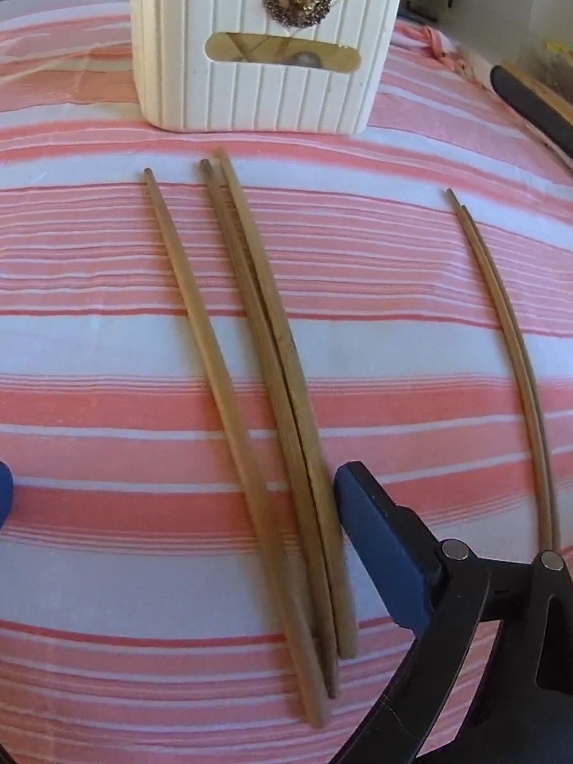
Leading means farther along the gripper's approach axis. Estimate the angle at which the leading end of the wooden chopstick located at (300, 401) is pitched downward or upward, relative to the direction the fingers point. Up by 44 degrees.
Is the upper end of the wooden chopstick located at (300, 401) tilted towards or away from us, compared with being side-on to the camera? Away.
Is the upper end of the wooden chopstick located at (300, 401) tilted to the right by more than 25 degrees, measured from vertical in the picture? Nope.
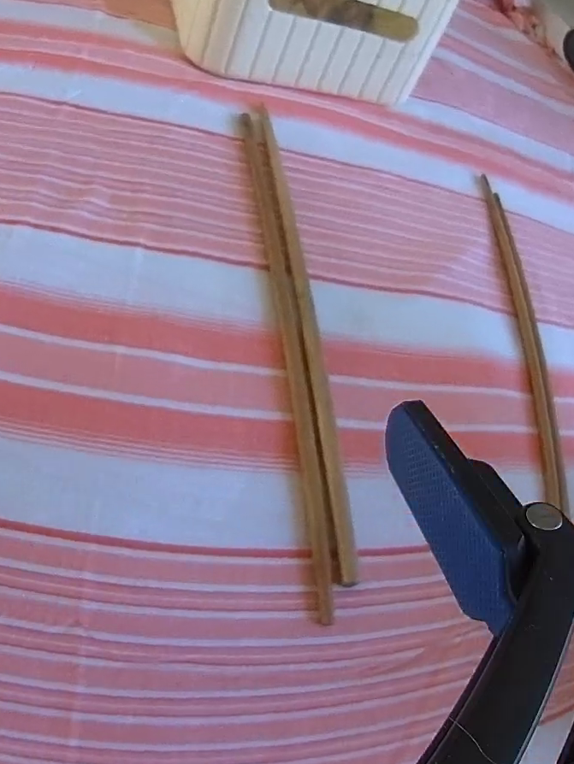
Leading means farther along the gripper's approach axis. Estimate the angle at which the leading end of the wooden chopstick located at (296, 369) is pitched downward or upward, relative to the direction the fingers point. Up by 36 degrees.
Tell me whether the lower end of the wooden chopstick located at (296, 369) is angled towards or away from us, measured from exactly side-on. Towards.
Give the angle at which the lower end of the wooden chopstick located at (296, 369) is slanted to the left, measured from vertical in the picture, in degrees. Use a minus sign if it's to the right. -9
